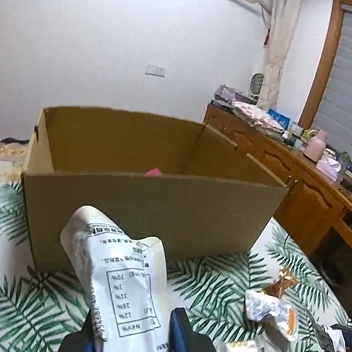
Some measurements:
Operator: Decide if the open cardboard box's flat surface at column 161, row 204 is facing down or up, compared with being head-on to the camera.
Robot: Down.
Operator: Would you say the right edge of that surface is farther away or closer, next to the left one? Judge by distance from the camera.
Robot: Farther away.
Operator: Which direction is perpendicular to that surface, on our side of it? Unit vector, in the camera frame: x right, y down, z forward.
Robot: (0.38, 0.54, -0.75)
